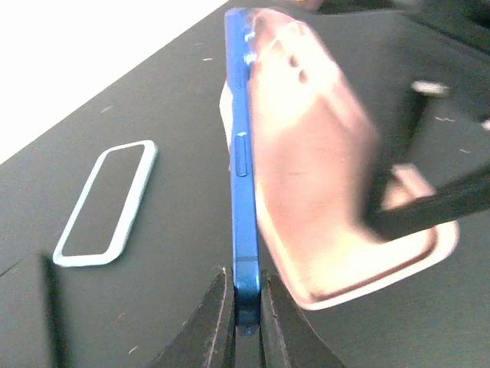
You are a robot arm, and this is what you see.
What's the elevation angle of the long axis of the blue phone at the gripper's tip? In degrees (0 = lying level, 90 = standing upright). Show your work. Ends: upper (x=238, y=8); lower (x=246, y=327)
Axis, lower to upper (right, down, forward): x=-0.02, y=-0.85, z=0.53
Up: x=-0.34, y=-0.57, z=-0.75
Result: 6°.
